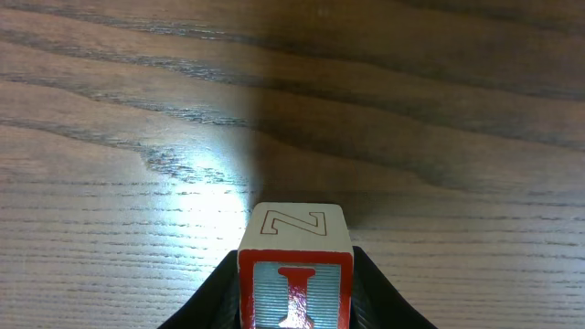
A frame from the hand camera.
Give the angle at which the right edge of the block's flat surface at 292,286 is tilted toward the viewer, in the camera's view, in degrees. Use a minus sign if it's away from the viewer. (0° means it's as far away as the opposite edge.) 2
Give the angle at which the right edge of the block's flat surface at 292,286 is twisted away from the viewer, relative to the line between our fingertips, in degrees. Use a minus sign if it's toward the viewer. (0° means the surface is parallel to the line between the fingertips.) -2
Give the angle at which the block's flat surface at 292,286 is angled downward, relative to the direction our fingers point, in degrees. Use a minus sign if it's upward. -11
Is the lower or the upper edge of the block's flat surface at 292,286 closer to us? Upper
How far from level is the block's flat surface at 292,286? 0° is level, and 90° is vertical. 8°
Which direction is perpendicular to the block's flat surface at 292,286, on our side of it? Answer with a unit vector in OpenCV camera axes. x=-0.03, y=0.23, z=-0.97
